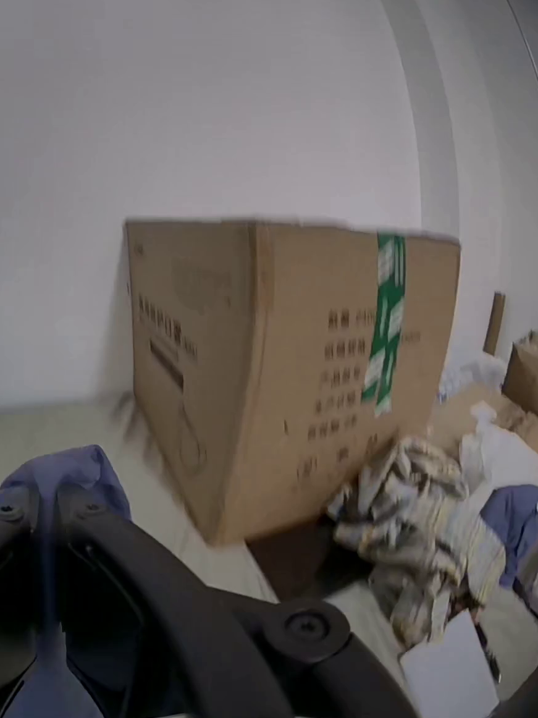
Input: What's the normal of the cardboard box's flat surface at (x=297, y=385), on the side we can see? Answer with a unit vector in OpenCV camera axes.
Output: (0.53, 0.36, -0.77)
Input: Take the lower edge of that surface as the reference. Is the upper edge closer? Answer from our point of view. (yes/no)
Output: Yes
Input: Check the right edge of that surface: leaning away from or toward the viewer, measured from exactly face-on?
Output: Away
